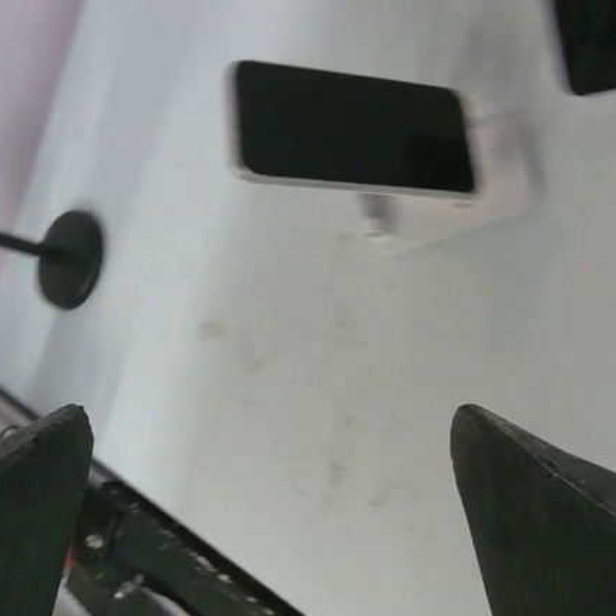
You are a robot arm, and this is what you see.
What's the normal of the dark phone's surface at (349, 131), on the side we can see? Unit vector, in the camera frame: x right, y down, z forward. x=0.36, y=-0.27, z=-0.89
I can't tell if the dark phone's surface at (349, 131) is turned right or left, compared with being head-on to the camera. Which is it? Right
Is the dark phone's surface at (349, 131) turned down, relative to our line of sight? No
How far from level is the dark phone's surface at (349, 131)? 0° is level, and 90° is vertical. 56 degrees
